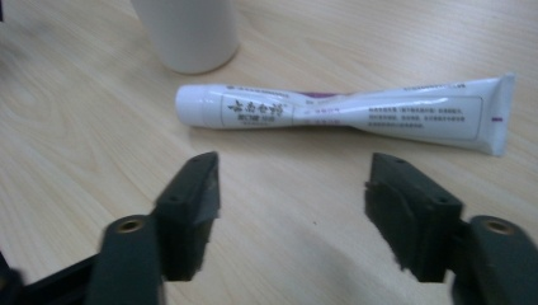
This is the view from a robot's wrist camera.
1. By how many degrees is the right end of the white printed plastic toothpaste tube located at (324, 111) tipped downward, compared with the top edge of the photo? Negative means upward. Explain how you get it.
Ends: right (509, 116); left (175, 107)
Result: 2
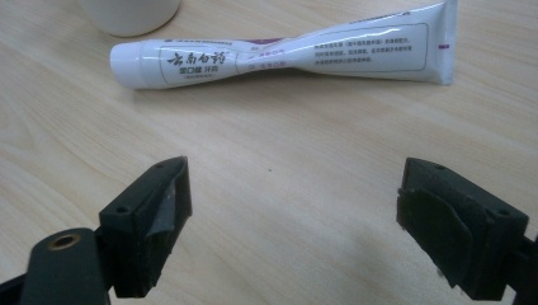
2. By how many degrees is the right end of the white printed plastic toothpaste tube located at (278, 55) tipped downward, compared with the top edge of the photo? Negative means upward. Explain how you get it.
Ends: right (456, 43); left (111, 68)
Result: -4
